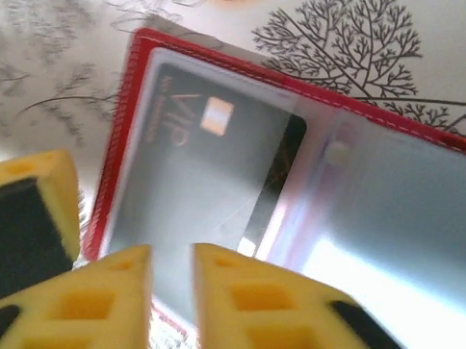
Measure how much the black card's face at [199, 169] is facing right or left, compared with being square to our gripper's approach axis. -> left by 35°
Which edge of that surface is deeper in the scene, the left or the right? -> the left edge
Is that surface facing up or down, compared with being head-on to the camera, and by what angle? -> down by 13°
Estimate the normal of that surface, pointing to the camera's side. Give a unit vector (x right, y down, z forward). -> [-0.41, 0.22, -0.89]
